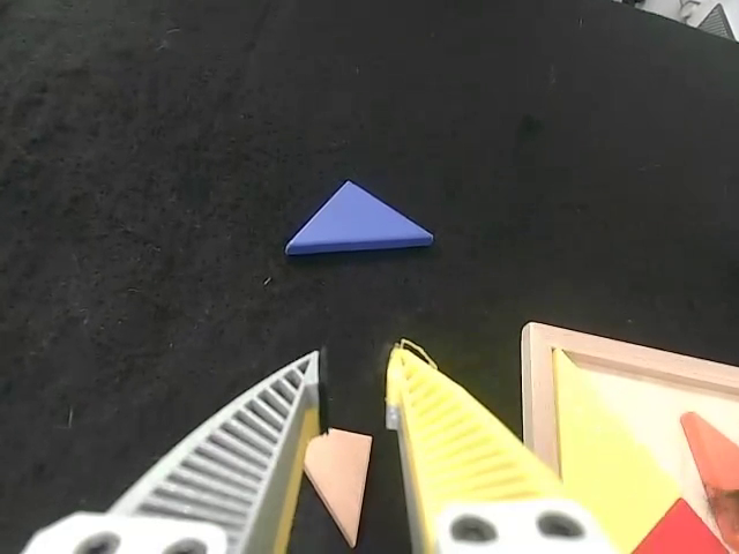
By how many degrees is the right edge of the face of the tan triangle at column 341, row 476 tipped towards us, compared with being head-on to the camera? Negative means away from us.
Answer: -3
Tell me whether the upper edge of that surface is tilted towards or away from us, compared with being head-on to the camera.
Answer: Away.
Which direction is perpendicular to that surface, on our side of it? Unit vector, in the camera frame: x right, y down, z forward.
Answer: x=0.10, y=-0.48, z=-0.87
